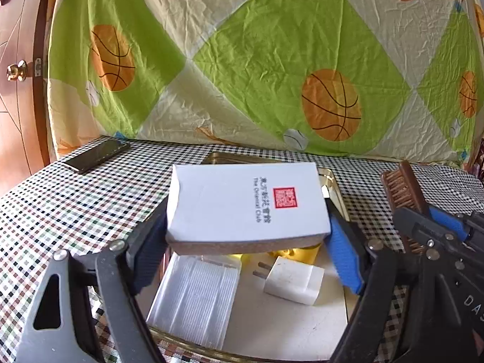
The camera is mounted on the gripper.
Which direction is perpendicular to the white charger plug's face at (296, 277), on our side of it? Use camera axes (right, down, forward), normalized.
[0.04, -0.88, -0.47]

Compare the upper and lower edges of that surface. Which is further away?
the upper edge

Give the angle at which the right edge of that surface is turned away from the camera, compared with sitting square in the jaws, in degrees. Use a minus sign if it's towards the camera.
2

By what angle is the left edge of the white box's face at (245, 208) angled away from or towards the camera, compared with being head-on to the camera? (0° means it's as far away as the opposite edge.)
2° towards the camera

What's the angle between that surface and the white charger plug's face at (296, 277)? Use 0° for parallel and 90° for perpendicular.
36°

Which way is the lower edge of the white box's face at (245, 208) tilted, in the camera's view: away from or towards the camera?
towards the camera

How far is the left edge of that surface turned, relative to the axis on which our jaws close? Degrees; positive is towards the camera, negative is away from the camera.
1

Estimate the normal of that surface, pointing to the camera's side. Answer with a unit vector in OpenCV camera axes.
[0.01, -0.44, -0.90]

